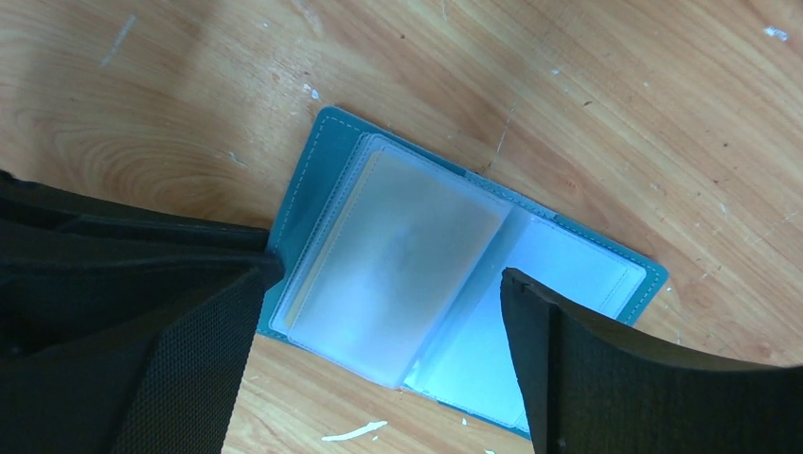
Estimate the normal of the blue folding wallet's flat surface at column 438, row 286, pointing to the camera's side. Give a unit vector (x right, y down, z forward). (0.05, 0.35, -0.93)
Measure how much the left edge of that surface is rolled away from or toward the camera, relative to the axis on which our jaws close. 2 degrees toward
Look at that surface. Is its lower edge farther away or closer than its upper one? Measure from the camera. farther away
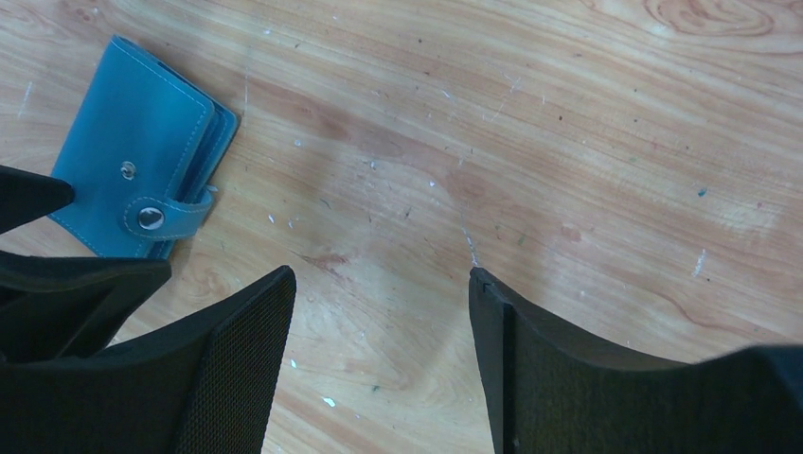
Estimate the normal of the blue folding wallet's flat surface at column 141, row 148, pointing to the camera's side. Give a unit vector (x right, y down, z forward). (-0.22, 0.07, -0.97)
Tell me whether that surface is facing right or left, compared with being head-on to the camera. left
